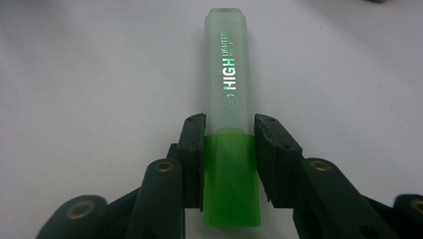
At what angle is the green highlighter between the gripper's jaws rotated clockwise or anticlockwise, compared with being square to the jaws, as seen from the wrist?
0°
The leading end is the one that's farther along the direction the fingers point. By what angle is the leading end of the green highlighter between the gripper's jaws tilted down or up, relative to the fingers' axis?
51° up
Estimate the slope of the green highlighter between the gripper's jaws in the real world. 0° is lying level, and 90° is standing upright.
0°
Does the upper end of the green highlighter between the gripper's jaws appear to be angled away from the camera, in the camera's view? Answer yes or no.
Yes
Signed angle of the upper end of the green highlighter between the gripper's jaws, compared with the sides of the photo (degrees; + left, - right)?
2
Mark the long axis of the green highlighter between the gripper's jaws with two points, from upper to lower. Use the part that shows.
[224, 8] and [232, 226]
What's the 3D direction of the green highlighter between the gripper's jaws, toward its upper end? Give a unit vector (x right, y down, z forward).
x=0.00, y=-0.93, z=0.36
